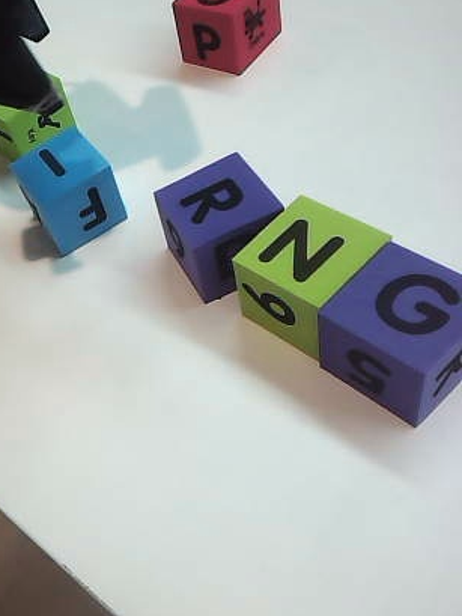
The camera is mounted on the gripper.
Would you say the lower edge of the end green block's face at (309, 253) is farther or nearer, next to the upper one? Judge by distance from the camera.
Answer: Nearer.
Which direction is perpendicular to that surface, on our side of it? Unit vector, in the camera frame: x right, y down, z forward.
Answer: x=-0.10, y=-0.56, z=-0.82
